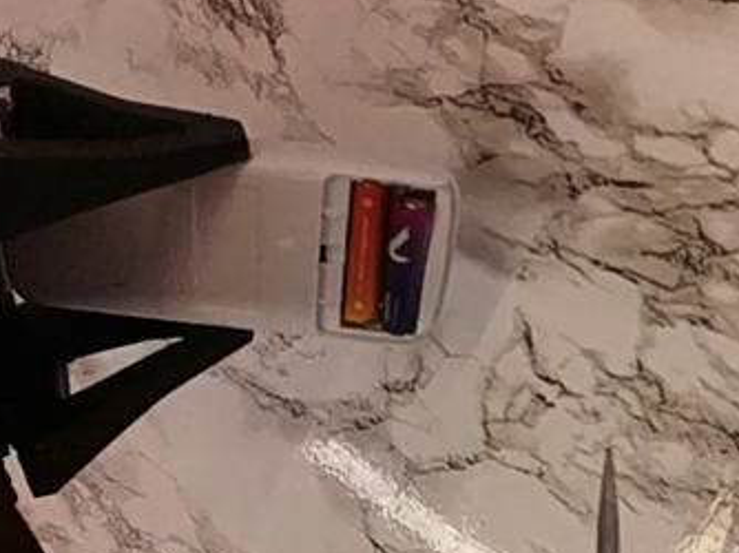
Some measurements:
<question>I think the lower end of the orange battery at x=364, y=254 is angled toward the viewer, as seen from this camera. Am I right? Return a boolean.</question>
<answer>False</answer>
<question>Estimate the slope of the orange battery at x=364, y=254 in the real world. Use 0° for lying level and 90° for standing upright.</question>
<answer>28°.</answer>
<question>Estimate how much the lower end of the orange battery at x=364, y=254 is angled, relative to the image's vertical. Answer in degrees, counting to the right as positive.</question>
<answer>-5</answer>
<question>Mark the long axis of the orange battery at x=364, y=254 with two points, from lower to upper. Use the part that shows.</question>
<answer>x=359, y=326 and x=371, y=182</answer>
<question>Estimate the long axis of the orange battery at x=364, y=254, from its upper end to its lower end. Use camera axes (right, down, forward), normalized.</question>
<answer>(-0.06, 0.86, 0.51)</answer>
